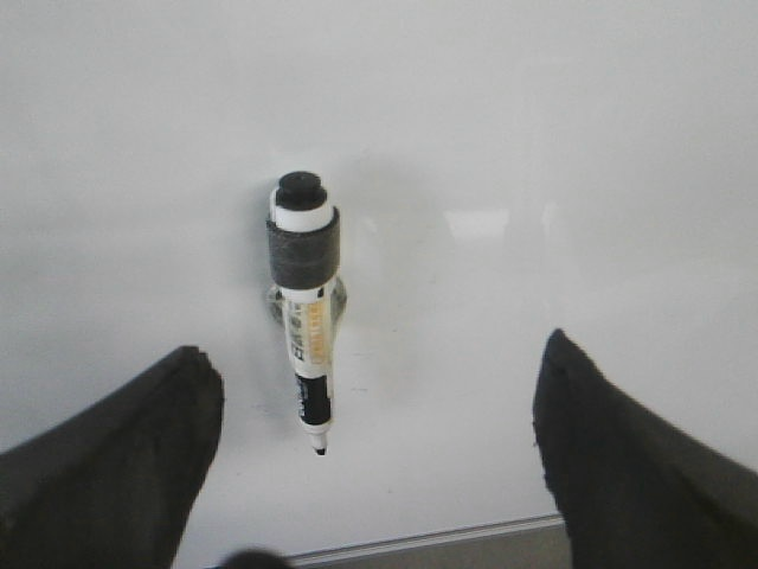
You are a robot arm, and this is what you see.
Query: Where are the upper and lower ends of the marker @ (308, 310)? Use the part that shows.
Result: (298, 172) and (319, 455)
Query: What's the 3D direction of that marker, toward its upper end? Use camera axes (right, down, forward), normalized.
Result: [0.02, -0.78, -0.62]
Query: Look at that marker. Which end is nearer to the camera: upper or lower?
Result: The upper end.
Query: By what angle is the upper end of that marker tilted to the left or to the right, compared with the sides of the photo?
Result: To the left by 4 deg.
